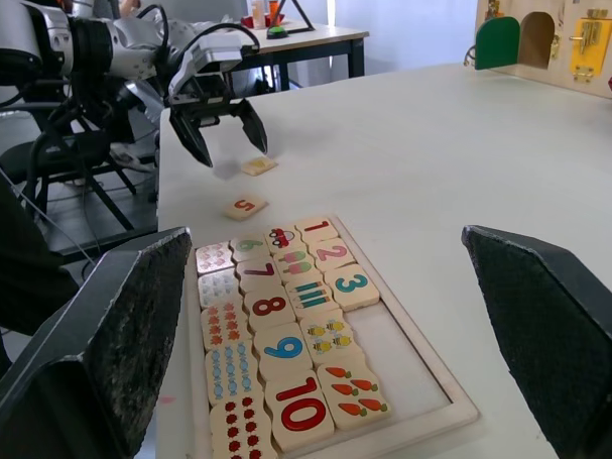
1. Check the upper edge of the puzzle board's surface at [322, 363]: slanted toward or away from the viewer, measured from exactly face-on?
away
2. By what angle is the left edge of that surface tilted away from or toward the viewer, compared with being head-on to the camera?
away by 2°
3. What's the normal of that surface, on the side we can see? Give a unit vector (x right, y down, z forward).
[-0.07, -0.83, -0.56]
